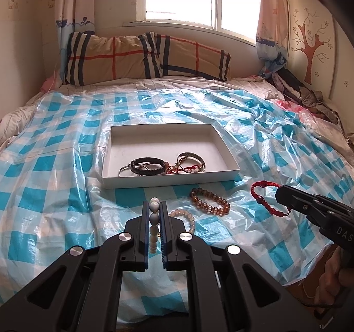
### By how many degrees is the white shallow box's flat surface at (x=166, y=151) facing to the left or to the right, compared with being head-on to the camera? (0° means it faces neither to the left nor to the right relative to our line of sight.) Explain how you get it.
Normal (right, down, forward): (0.13, -0.69, -0.71)
Result: 8° right

